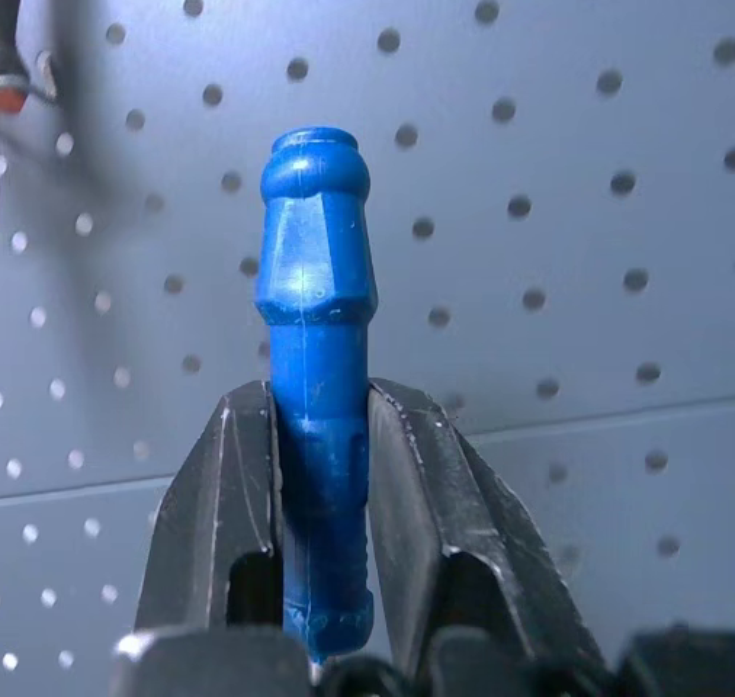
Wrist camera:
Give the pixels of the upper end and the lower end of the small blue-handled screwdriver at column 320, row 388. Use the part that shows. column 311, row 128 and column 328, row 662
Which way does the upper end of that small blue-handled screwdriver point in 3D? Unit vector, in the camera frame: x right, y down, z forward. x=-0.03, y=-1.00, z=-0.02
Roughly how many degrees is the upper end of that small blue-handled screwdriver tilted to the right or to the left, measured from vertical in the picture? 2 degrees to the left
